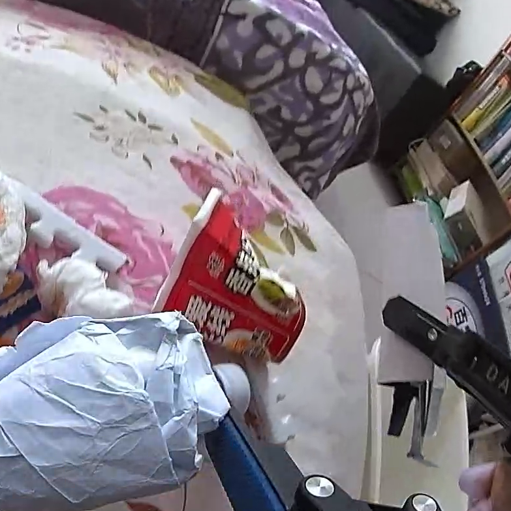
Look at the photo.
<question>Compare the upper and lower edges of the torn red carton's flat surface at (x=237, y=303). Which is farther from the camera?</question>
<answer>lower</answer>
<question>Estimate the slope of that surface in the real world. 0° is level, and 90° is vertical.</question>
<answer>66 degrees</answer>
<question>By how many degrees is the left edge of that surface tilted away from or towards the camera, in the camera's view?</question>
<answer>away by 8 degrees</answer>
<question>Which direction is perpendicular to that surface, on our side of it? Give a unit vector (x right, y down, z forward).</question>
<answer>[-0.08, 0.30, -0.95]</answer>
